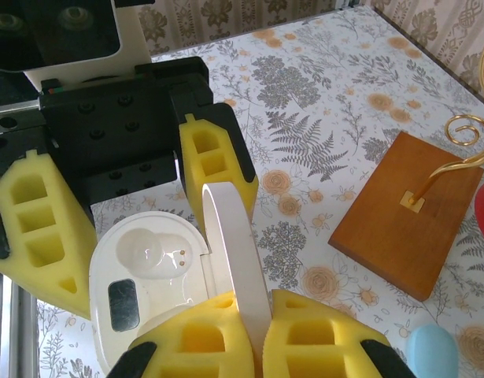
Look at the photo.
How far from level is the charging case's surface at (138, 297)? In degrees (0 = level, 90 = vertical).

14 deg

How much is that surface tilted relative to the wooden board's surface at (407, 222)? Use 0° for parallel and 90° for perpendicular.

14 deg

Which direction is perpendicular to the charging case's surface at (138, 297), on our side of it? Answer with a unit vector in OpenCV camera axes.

x=0.13, y=-0.38, z=-0.92

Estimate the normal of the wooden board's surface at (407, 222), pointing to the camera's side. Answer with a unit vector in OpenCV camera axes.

x=-0.06, y=-0.53, z=-0.85

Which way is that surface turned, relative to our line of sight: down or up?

up

